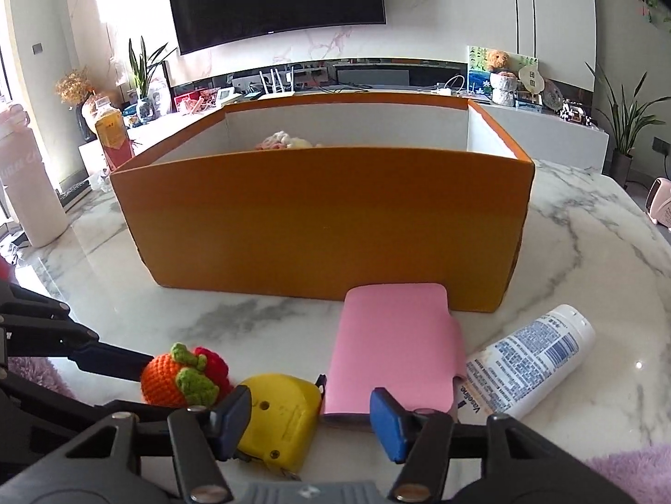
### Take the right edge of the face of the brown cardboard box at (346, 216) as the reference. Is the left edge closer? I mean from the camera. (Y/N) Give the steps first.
Normal (right, down, forward): x=-0.18, y=0.57, z=-0.80
Result: N

